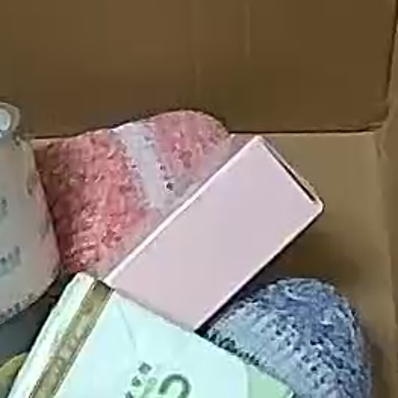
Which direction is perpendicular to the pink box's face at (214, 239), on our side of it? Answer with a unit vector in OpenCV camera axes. x=0.12, y=0.07, z=-0.99
